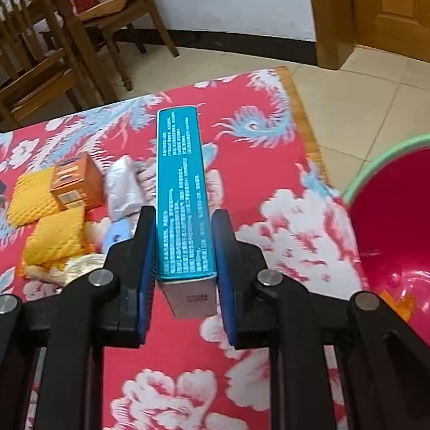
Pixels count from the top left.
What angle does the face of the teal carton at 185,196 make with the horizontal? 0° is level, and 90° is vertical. 9°
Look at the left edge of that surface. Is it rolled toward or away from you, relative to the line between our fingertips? away from me
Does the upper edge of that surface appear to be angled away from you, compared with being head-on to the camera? yes
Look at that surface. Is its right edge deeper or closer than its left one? closer
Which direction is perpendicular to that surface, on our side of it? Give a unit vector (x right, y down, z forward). (-0.09, -0.54, -0.83)
